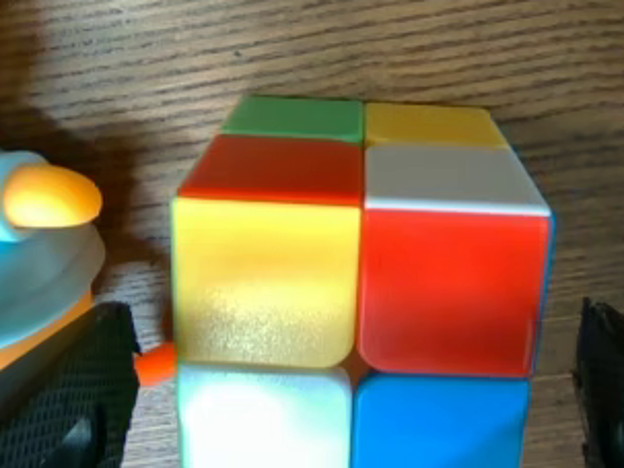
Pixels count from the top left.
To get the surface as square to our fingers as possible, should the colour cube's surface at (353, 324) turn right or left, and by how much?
0°

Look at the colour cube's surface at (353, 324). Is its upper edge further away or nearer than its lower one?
nearer

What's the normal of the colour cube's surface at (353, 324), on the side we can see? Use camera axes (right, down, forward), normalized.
x=-0.07, y=0.42, z=-0.90

